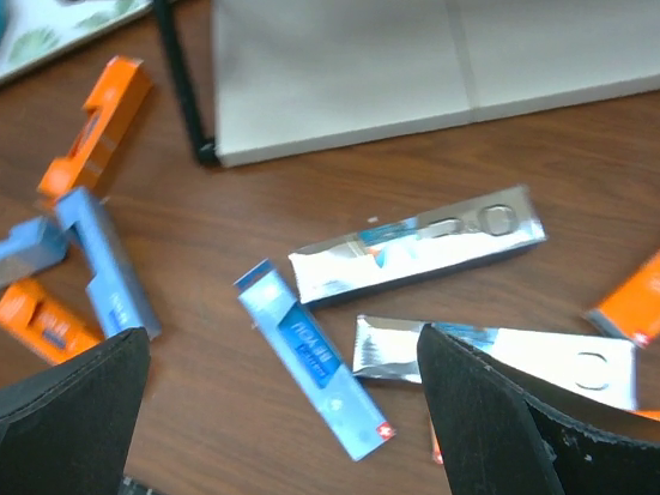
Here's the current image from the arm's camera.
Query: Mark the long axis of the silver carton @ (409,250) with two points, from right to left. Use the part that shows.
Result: (538,211) and (295,283)
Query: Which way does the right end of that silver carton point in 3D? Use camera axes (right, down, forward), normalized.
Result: (0.96, -0.29, -0.05)
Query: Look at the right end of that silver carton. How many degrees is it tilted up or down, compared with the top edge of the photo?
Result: up by 17 deg
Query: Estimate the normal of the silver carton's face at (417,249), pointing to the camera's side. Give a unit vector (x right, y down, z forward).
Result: (-0.12, -0.25, -0.96)
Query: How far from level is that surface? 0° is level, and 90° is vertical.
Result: 2 deg
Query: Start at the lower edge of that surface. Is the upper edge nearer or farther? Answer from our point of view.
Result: farther
